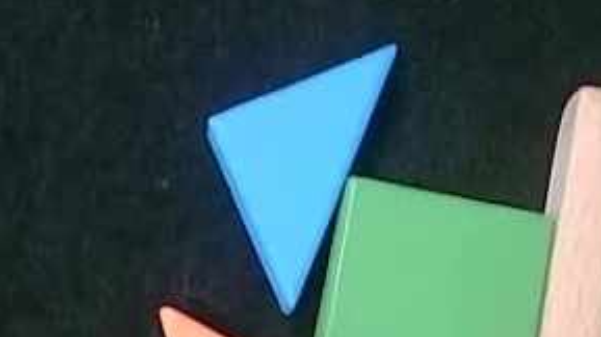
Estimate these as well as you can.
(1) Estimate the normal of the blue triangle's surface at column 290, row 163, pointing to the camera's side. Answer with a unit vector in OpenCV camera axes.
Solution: [0.10, -0.34, -0.93]
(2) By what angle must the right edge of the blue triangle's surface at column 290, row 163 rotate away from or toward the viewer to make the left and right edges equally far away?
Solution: Turn it toward the viewer by 6°.
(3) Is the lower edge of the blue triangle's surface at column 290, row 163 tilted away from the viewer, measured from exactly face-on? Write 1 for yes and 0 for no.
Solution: 0
